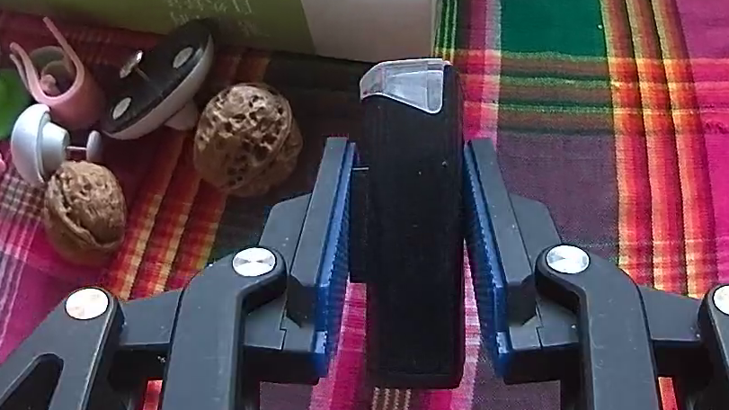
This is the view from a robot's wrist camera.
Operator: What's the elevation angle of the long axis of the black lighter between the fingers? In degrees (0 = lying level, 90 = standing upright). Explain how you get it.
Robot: Ends: upper (x=402, y=60); lower (x=414, y=389)
Axis, lower to upper (right, down, forward): x=-0.02, y=-1.00, z=0.00
Up: x=-0.10, y=-0.36, z=-0.93
Result: 21°
